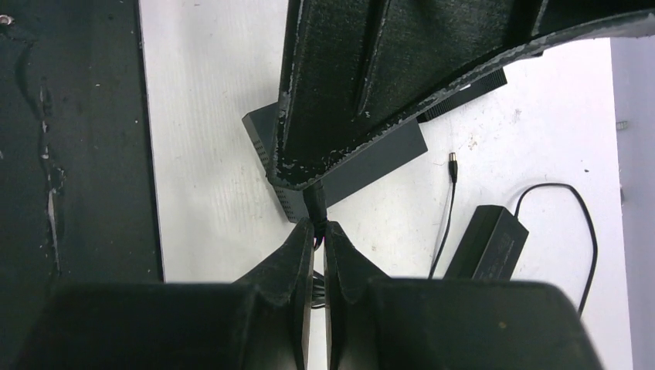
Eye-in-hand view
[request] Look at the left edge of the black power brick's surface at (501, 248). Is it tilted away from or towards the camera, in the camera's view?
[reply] Towards
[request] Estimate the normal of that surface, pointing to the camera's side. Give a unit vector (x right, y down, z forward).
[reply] [0.43, -0.03, -0.90]
